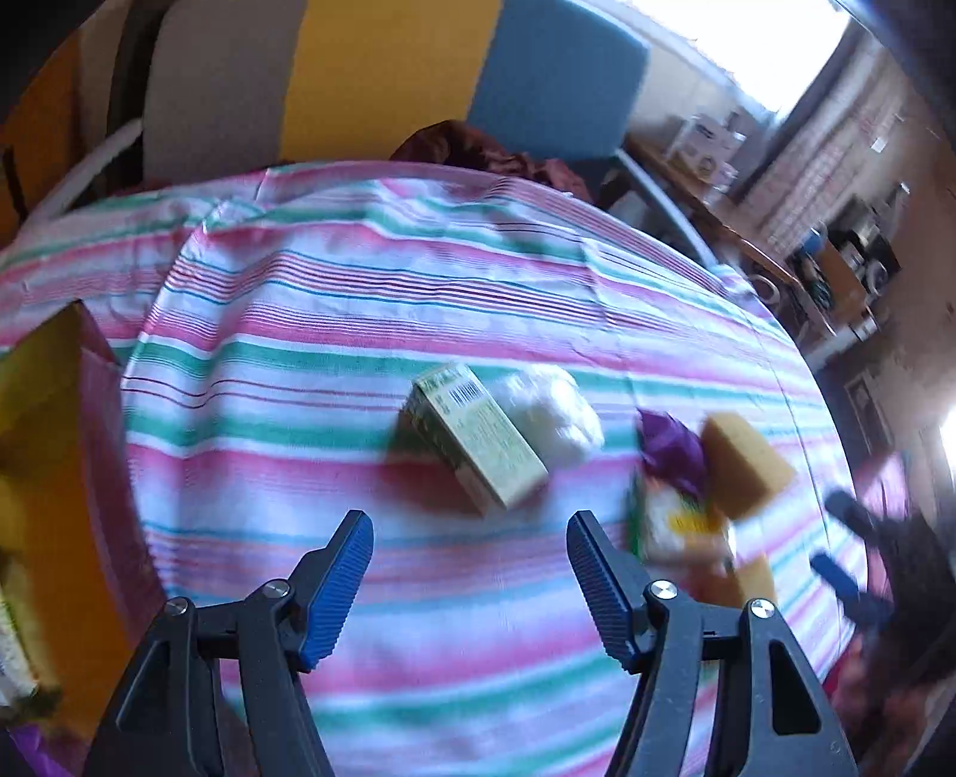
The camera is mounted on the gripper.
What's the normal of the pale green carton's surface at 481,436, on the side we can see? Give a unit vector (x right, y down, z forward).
x=0.33, y=-0.50, z=-0.80

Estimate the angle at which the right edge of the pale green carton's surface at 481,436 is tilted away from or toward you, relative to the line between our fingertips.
17 degrees away

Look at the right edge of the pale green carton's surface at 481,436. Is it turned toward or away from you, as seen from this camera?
Away

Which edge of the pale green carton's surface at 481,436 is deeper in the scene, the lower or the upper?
Upper

